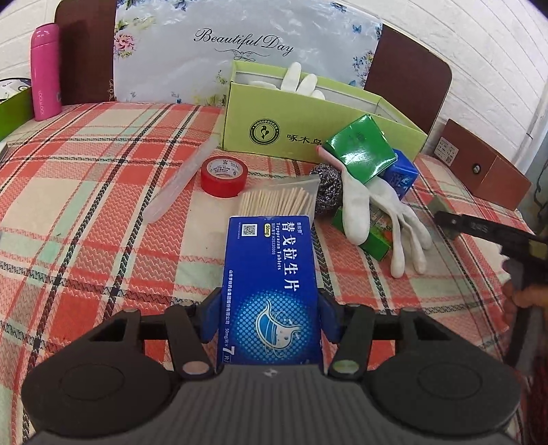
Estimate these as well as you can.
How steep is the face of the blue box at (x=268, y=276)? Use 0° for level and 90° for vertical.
17°
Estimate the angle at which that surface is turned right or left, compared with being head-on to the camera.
left by 5°
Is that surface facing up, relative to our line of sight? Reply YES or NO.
YES
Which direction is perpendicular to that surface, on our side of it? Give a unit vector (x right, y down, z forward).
(-0.06, -0.70, -0.72)
